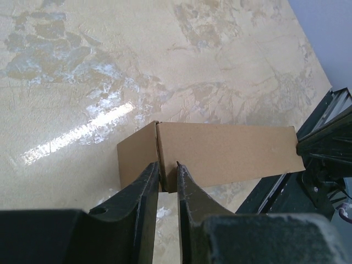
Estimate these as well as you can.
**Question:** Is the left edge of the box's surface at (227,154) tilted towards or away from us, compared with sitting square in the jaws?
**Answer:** towards

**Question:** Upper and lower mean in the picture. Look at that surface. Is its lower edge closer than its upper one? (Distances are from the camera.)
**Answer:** yes

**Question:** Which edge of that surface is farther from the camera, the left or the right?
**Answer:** right

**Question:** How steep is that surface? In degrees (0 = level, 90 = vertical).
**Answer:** 2°

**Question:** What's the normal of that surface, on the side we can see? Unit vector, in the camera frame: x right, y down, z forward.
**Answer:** x=0.51, y=-0.27, z=-0.82

